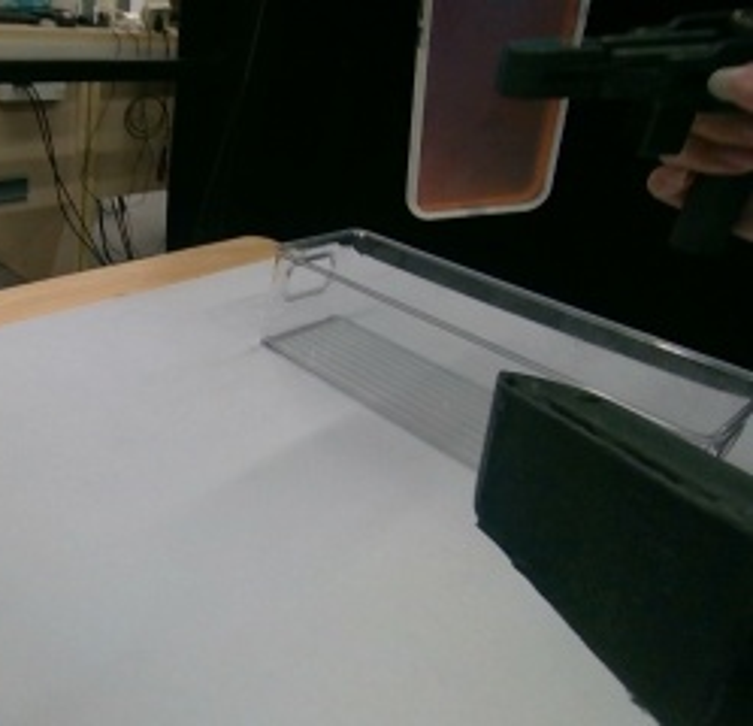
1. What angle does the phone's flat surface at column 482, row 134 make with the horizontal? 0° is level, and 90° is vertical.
86°.
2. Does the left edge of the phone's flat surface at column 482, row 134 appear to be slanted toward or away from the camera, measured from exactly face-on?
Toward.
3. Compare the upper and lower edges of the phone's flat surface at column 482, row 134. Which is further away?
Lower.
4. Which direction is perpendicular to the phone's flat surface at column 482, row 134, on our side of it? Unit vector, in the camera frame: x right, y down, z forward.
x=0.26, y=0.43, z=-0.87
